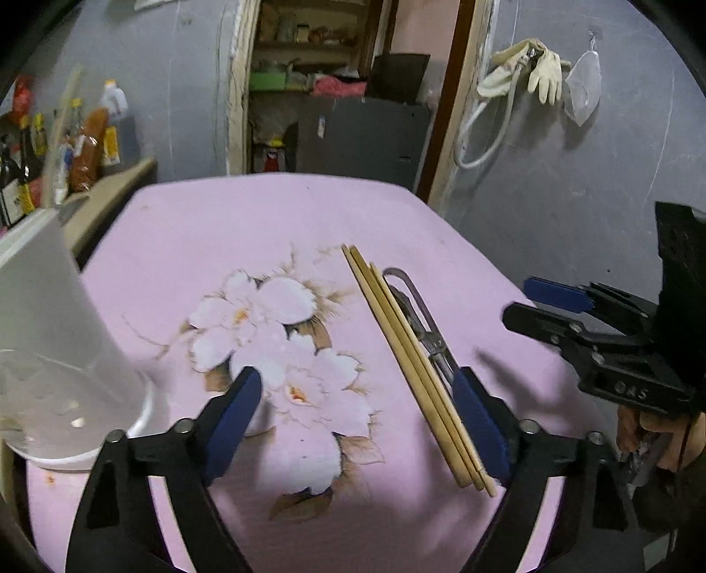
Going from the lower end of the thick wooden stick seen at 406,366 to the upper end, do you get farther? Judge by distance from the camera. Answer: yep
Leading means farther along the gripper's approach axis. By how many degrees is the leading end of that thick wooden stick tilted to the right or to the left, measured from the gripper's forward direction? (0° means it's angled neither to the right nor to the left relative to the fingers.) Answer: 21 degrees left
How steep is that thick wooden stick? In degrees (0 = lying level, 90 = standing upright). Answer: 1 degree
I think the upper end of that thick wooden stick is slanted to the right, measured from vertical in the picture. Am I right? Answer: nope
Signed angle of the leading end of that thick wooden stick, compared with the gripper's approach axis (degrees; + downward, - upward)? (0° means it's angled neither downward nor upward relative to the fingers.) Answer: -30
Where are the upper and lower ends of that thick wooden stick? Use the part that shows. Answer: 342,245 and 467,486
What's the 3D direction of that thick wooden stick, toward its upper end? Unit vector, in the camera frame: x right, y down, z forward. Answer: [-0.32, -0.65, 0.69]
